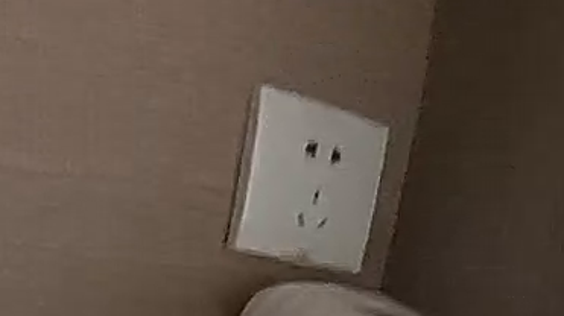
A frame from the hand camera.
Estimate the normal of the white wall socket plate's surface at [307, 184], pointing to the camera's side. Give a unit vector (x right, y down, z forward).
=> (0.64, 0.15, -0.75)
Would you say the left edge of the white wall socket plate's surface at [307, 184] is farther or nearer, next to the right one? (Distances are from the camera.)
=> Nearer.
